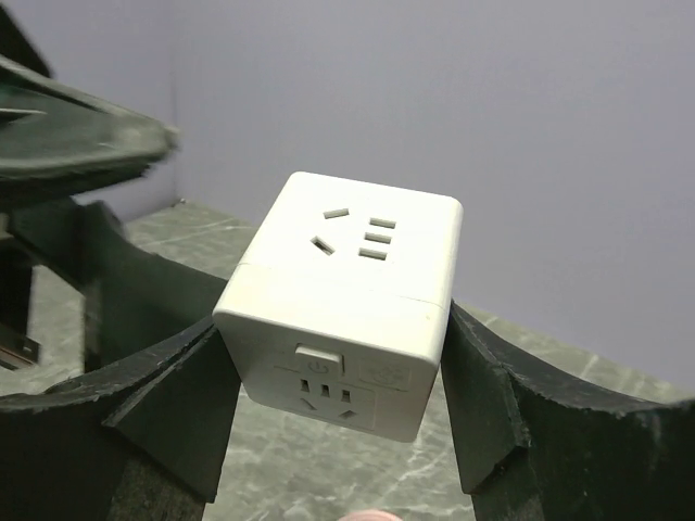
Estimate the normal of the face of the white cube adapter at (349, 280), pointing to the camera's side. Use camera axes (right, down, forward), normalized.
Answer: x=0.00, y=-0.62, z=-0.78
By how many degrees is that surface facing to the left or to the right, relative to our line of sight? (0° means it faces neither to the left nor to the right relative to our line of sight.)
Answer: 0°
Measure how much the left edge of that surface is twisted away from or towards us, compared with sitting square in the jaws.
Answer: towards us by 1°
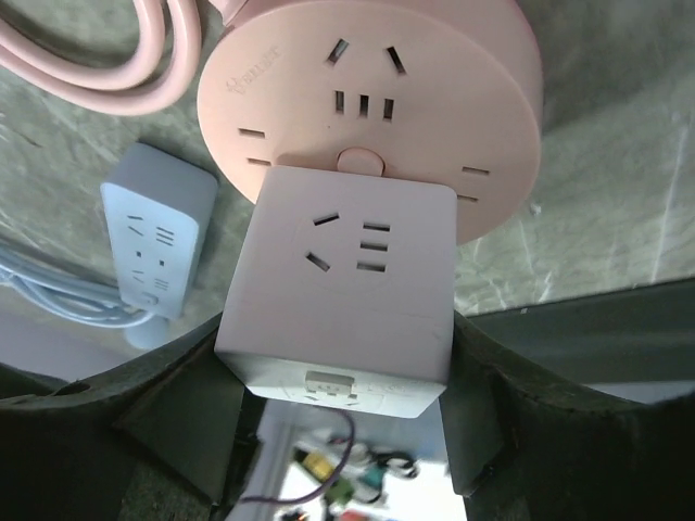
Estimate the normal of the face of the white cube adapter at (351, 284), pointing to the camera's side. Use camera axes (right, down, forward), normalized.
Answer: x=-0.01, y=-0.42, z=-0.91
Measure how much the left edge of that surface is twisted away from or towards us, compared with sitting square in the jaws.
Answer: towards us by 1°
